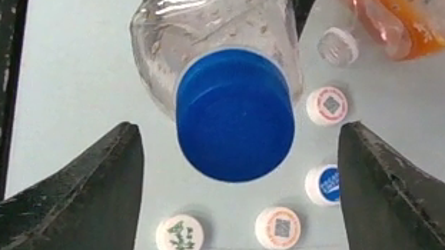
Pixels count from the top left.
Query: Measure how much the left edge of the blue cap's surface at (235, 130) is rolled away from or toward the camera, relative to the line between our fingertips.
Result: toward by 4 deg
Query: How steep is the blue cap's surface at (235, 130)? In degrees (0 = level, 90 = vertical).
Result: 38 deg
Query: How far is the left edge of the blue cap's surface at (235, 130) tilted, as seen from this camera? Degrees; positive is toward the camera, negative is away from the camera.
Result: 4
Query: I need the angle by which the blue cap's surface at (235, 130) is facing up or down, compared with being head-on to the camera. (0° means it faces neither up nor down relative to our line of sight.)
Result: down by 27 deg
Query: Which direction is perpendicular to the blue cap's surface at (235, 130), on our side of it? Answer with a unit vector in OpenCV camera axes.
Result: x=0.04, y=0.44, z=-0.90
